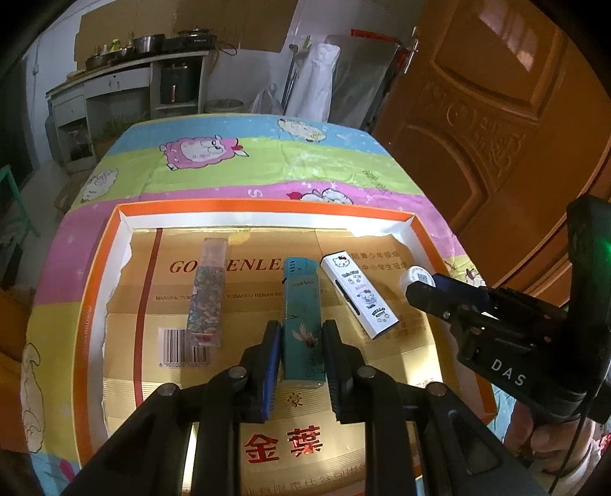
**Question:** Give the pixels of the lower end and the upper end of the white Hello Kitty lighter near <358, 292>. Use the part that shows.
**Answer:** <387, 332> and <328, 253>

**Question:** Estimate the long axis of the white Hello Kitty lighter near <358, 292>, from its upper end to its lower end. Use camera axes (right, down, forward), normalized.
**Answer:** x=0.50, y=0.69, z=-0.53

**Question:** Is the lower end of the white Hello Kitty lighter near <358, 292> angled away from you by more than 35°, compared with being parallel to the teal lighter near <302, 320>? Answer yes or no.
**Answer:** No

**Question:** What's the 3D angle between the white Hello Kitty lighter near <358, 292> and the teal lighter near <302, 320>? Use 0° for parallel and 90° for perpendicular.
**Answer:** 29°

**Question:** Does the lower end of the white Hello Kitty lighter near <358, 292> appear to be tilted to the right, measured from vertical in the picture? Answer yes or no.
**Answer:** Yes

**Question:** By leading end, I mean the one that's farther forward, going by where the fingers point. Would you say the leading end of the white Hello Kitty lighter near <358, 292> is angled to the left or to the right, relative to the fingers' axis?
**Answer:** To the left

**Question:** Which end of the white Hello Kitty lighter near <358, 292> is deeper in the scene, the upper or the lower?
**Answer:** The upper end

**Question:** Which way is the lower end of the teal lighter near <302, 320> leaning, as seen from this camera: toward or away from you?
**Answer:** Toward me

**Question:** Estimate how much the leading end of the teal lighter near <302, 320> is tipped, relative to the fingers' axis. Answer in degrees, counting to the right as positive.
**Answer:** -2

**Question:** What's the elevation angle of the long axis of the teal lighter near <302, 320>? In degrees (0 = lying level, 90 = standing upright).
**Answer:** 1°

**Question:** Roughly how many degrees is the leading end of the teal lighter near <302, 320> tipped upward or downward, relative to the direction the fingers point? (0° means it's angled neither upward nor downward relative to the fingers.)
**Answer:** 37° upward

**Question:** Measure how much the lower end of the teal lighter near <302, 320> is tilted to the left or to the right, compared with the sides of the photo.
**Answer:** 1° to the right

